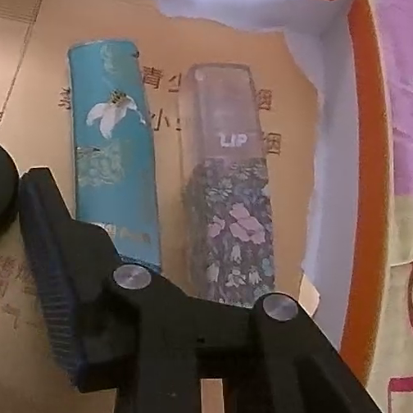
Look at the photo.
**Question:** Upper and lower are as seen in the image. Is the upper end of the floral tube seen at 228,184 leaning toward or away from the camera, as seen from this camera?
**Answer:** away

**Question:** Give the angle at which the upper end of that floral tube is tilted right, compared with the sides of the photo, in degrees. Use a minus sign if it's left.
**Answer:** -4

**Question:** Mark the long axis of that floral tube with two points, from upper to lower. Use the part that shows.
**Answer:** 215,60 and 230,308

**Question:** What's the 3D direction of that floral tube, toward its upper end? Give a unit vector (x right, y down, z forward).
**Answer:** x=-0.06, y=-0.95, z=0.30

